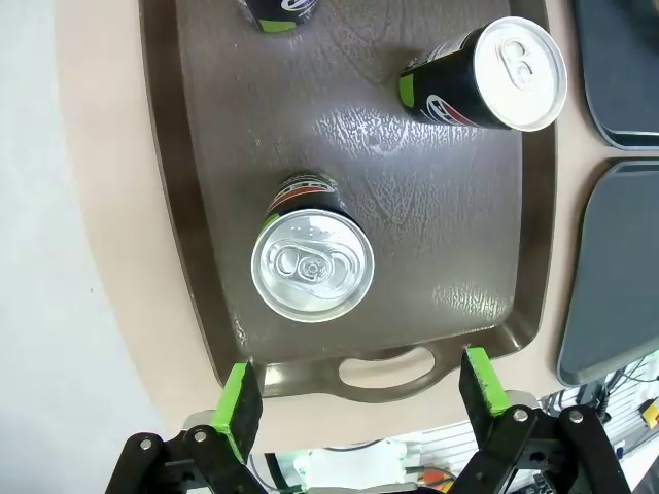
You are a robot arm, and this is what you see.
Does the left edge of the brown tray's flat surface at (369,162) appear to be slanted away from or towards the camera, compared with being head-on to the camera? Towards
